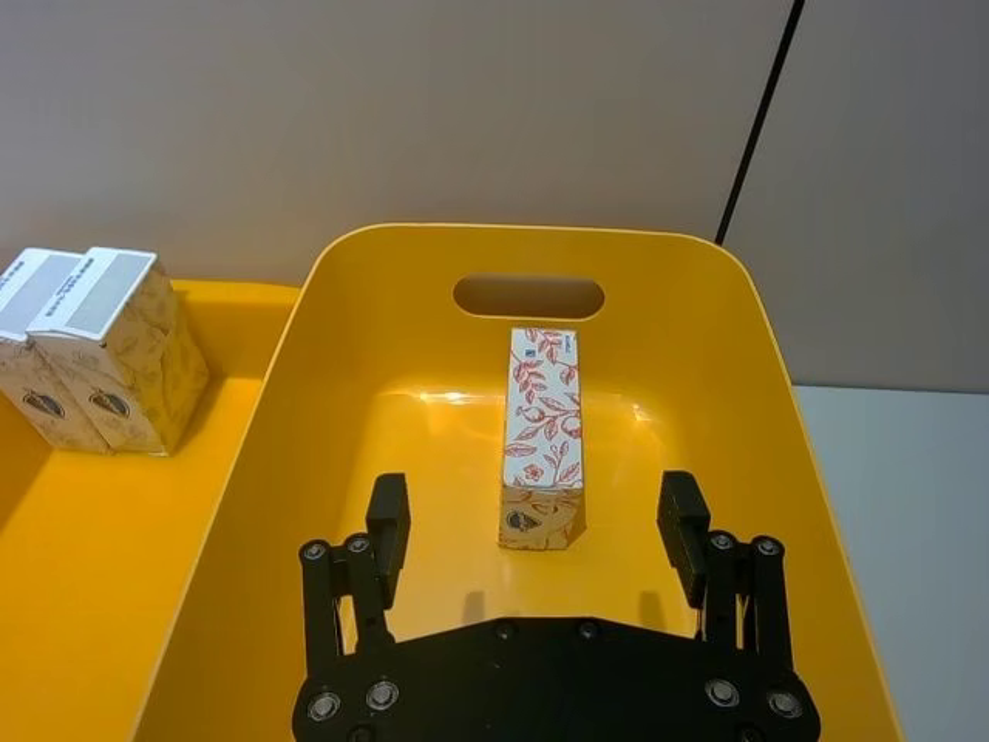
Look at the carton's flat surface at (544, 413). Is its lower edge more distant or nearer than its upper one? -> Nearer
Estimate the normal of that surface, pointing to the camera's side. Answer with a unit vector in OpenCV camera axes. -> [-0.01, -0.66, -0.76]
